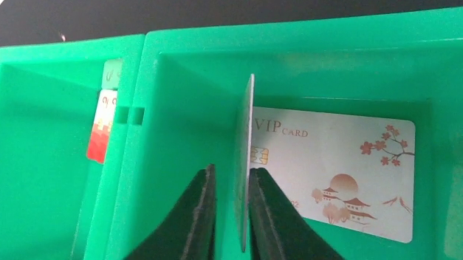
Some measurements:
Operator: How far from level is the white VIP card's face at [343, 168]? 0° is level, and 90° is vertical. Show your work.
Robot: Normal (right, down, forward): x=-0.42, y=-0.09, z=-0.91
Up: x=-0.42, y=-0.12, z=-0.90
Result: 2°
